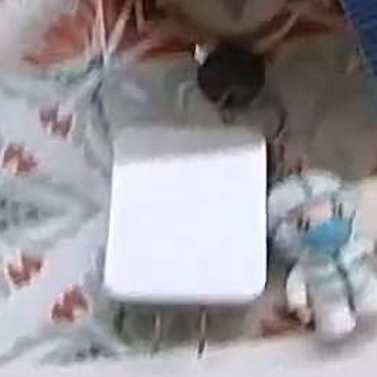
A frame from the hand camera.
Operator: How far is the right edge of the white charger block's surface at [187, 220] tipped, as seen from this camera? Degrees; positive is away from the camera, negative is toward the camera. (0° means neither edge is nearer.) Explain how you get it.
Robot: Normal (right, down, forward): x=0.06, y=-0.28, z=-0.96
Result: 4
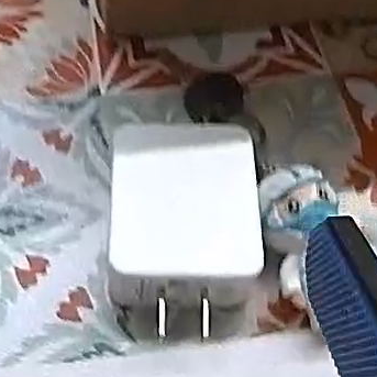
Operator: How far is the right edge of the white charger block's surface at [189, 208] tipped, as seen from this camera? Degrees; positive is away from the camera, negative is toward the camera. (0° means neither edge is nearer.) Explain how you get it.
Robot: Normal (right, down, forward): x=0.10, y=-0.53, z=-0.84
Result: 7
